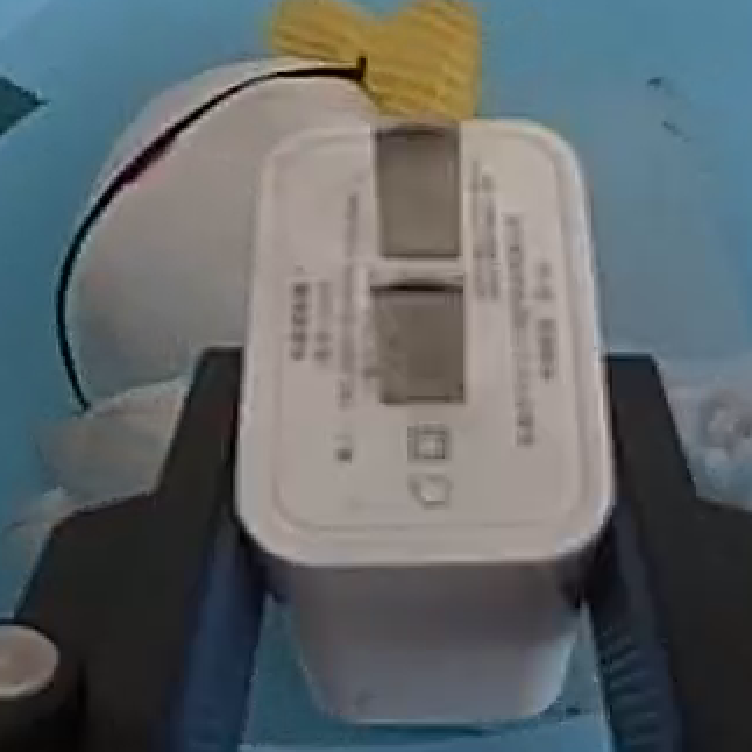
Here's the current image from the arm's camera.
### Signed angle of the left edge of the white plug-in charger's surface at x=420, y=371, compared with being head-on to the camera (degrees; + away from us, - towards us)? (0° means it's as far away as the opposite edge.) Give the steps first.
Normal (right, down, forward): [-0.01, -0.45, -0.89]
Result: -1

